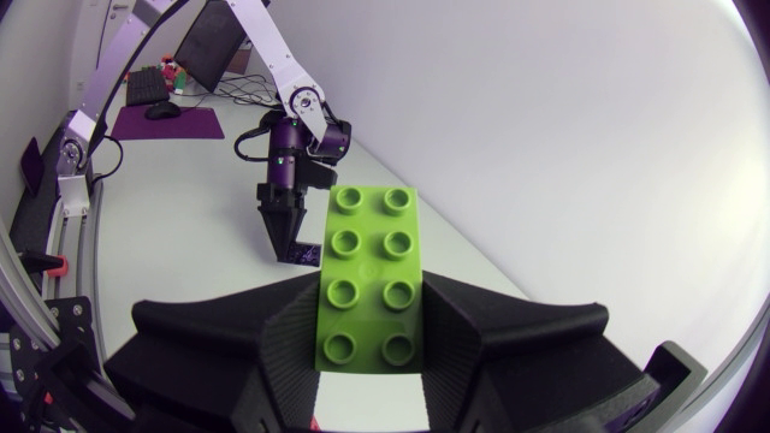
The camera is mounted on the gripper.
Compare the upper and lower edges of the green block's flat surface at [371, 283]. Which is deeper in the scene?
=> the upper edge
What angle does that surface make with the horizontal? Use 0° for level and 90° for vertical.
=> 39 degrees
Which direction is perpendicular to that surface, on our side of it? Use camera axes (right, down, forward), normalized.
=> (0.03, -0.41, -0.91)
